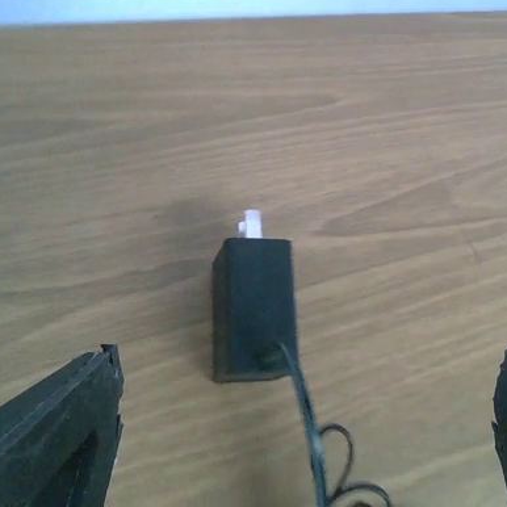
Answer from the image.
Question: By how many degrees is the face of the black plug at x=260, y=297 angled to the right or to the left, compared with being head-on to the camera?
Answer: 13° to the right

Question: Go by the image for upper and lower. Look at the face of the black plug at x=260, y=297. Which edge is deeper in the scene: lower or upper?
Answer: The upper edge

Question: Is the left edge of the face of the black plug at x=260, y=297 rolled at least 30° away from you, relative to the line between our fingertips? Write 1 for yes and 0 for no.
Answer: 0

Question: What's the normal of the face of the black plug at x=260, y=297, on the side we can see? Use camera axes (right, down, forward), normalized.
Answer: x=0.20, y=-0.31, z=-0.93

